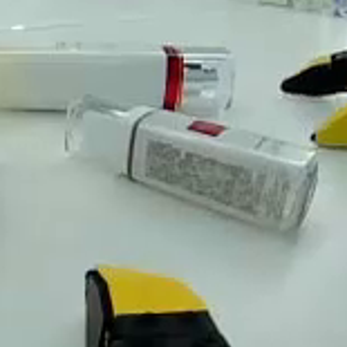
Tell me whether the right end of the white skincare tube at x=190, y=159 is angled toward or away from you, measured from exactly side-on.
Toward me.
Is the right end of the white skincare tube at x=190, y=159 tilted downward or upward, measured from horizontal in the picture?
Downward.
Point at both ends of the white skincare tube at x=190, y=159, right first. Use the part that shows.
x=311, y=197 and x=67, y=120
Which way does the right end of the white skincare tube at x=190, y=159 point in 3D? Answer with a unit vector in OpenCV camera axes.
x=0.86, y=0.30, z=-0.41
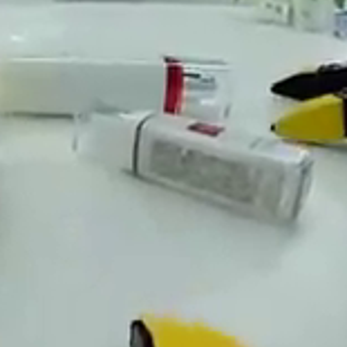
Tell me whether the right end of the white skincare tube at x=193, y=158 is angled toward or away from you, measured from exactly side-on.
Toward me.
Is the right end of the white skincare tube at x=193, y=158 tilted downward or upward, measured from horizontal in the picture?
Downward.
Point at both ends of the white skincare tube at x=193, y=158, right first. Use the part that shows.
x=308, y=190 and x=77, y=127
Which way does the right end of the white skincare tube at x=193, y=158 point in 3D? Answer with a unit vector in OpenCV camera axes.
x=0.88, y=0.26, z=-0.40
